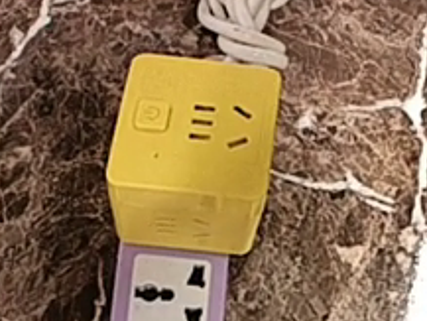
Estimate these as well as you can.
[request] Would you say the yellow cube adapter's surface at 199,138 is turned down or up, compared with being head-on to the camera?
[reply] Up.
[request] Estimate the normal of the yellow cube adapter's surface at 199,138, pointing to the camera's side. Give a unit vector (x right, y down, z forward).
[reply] x=0.06, y=-0.46, z=-0.89
